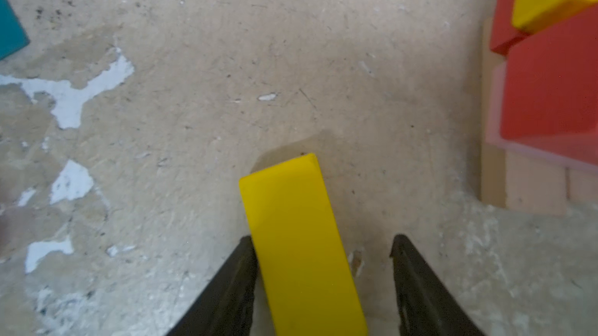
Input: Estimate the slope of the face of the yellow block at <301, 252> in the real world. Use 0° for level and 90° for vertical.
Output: 2°
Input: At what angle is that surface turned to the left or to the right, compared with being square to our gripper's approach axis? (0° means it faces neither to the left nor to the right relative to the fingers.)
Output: 2° right
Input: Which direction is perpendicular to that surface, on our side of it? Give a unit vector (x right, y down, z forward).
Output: [-0.05, 0.03, -1.00]
